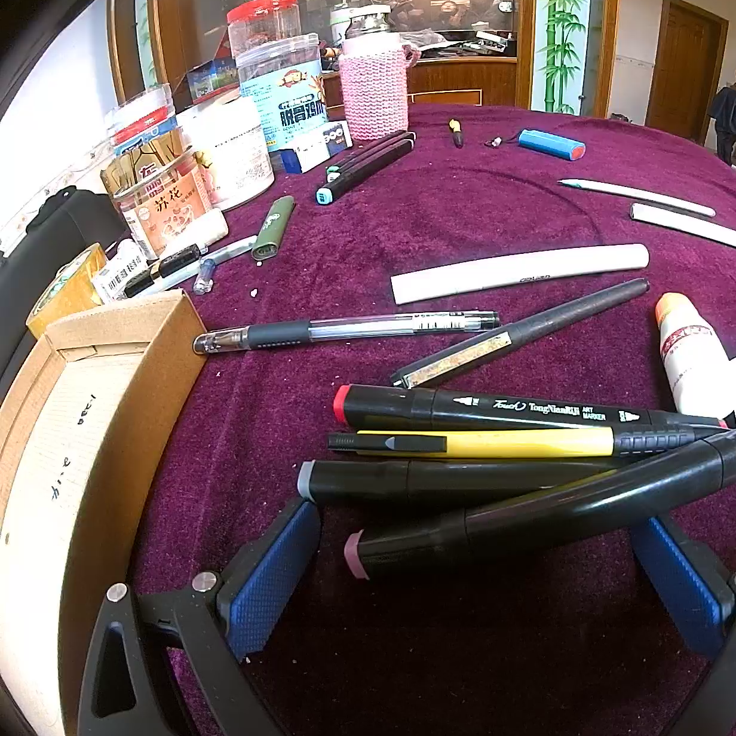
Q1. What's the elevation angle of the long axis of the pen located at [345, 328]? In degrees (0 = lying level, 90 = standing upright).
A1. 4°

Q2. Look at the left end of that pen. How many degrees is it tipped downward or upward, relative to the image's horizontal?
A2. 5° down

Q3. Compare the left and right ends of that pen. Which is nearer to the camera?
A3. right

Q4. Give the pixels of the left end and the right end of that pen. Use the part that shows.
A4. [193, 346] and [499, 320]

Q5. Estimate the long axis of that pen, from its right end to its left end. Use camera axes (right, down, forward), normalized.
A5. [-0.99, 0.06, 0.14]

